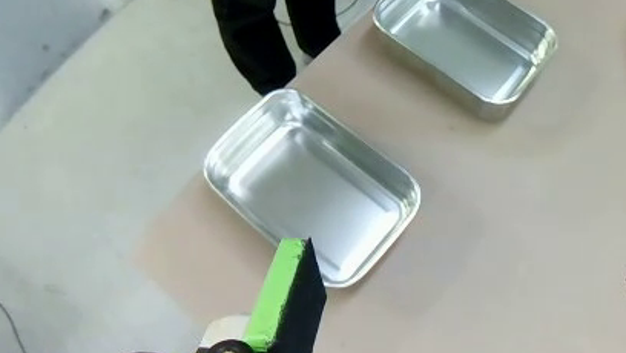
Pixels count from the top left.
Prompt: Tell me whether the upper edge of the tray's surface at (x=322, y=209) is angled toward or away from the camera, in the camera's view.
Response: away

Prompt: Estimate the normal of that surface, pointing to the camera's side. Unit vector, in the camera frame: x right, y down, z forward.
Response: (-0.11, -0.34, -0.93)

